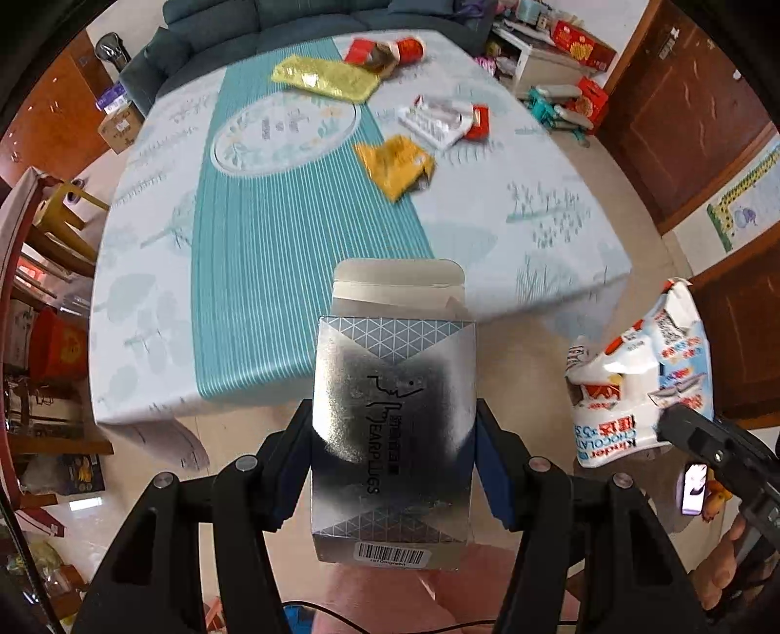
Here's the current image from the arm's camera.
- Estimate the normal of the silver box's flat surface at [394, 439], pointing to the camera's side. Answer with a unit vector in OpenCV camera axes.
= x=-0.01, y=-0.28, z=-0.96
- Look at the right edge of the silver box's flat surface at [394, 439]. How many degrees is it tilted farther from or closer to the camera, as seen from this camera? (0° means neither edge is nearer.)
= 0 degrees
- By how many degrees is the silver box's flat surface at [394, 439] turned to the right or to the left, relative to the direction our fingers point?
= left by 2 degrees
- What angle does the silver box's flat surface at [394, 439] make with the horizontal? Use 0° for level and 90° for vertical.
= 3 degrees
